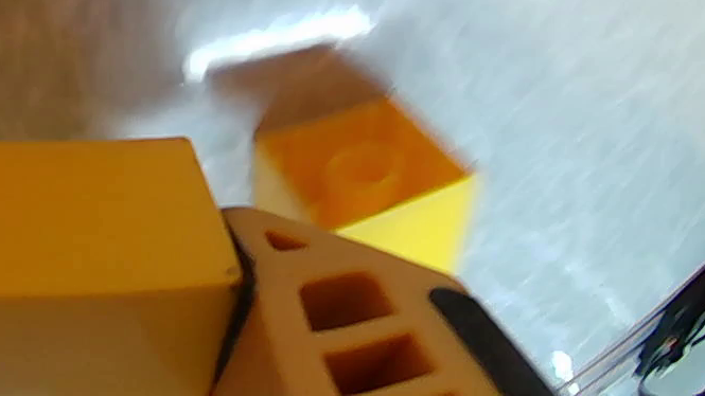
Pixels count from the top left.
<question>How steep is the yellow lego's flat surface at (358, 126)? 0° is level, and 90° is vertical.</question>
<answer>89 degrees</answer>
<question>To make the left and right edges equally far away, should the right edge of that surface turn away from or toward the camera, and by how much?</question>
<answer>0 degrees</answer>
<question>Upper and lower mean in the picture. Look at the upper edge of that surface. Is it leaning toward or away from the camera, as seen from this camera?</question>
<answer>Away</answer>
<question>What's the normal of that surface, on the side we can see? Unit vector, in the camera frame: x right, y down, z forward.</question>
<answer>[0.02, -0.76, -0.65]</answer>
